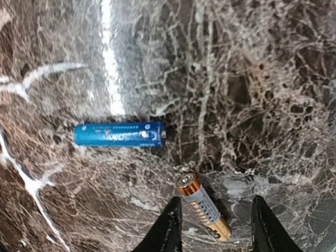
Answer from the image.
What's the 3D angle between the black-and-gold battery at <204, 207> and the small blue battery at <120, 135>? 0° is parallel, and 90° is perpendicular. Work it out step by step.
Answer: Ends: upper <182, 175>; lower <227, 239>
Axis, lower to upper (right, down, forward): x=-0.47, y=-0.82, z=-0.32
Other ends: right <165, 134>; left <74, 135>
Other axis, left to right: x=0.96, y=-0.06, z=-0.27
Result: 72°
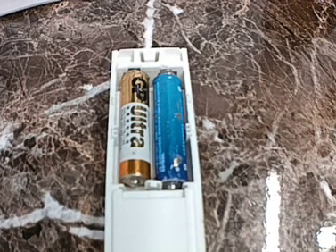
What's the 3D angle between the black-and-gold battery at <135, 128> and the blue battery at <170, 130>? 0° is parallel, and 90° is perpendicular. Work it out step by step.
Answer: Ends: lower <135, 186>; upper <136, 70>
Axis, upper to lower (right, down, forward): x=0.04, y=0.84, z=-0.54
Other ends: upper <168, 71>; lower <171, 189>
Other axis, lower to upper: x=-0.02, y=-0.85, z=0.52
Result: 2°
